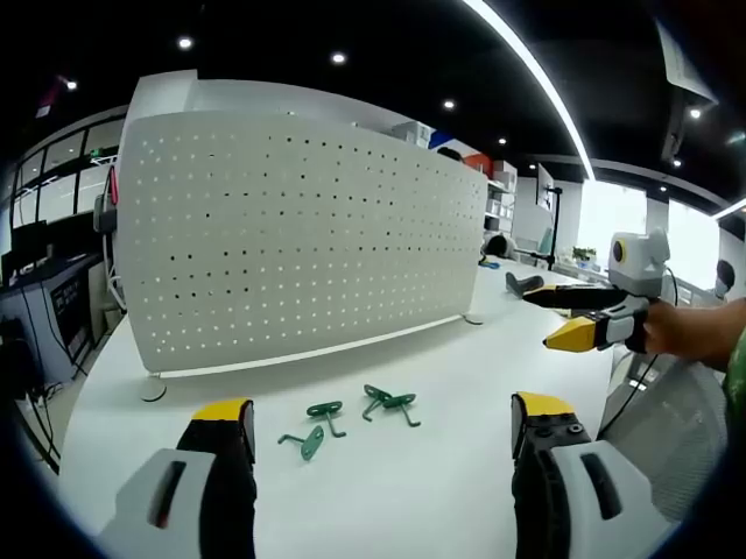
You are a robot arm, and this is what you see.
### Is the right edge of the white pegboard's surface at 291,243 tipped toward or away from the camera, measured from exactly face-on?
away from the camera

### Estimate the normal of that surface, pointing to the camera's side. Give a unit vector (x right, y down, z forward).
(0.54, 0.26, -0.80)

